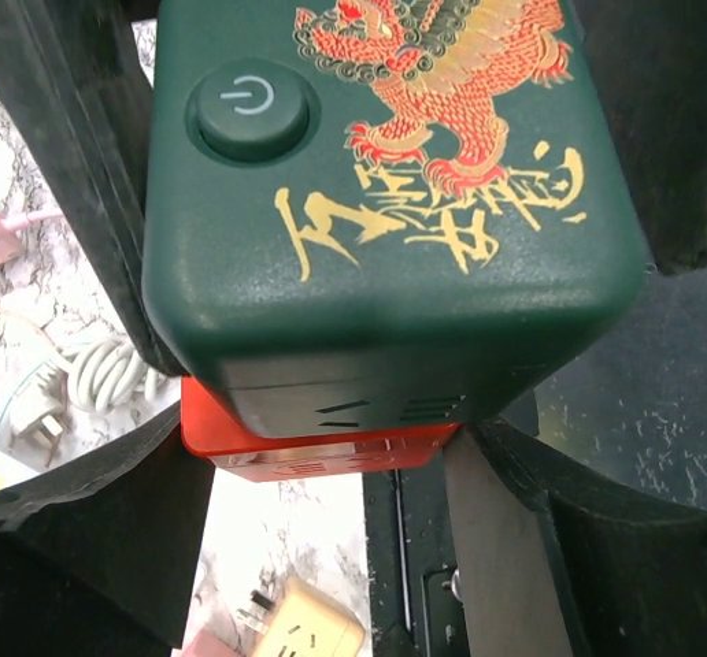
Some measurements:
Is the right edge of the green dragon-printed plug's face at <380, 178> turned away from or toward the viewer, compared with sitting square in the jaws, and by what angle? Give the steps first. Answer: Normal (right, down, forward): x=0.01, y=-0.33, z=-0.94
Line between the fingertips: x=1.00, y=0.00, z=-0.02
Result: 2° away
